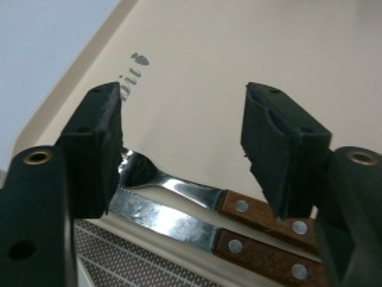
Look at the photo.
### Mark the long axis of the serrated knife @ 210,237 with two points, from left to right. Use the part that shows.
112,198 and 327,284

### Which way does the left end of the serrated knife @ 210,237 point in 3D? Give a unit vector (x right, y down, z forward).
x=-0.87, y=-0.20, z=0.44

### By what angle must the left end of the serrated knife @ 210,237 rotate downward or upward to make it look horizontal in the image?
turn it down by 22 deg

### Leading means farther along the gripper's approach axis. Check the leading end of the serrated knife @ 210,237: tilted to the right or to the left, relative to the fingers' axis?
left

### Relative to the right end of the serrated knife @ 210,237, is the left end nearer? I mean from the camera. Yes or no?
no

